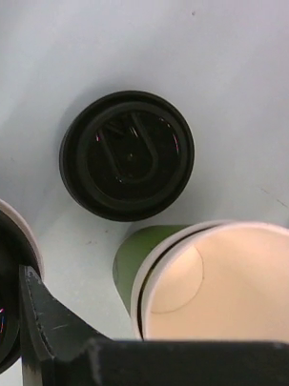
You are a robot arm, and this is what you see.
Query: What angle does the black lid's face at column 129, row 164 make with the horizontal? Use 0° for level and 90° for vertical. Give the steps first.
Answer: Normal (right, down, forward): x=0.28, y=0.10, z=-0.95
Up: x=0.29, y=-0.01, z=-0.96
Result: 6°
